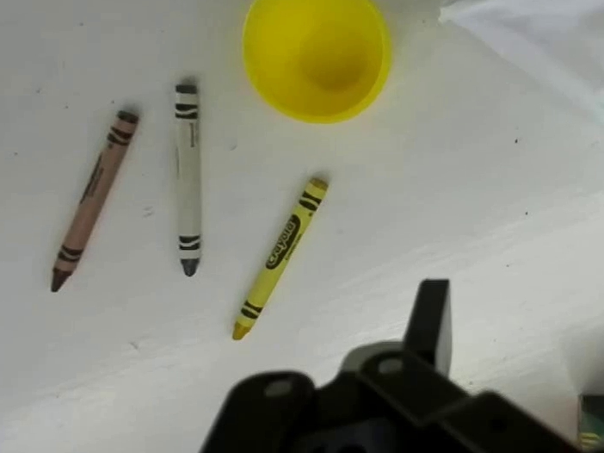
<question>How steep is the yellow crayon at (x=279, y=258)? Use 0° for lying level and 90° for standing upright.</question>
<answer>1°</answer>
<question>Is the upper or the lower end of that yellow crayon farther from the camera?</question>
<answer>lower</answer>
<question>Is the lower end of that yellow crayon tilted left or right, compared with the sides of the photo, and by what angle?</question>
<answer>left by 28°</answer>
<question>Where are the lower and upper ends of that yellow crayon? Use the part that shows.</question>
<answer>(x=235, y=340) and (x=320, y=180)</answer>
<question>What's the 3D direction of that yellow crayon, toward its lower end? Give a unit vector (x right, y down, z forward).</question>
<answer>[-0.44, 0.86, 0.27]</answer>
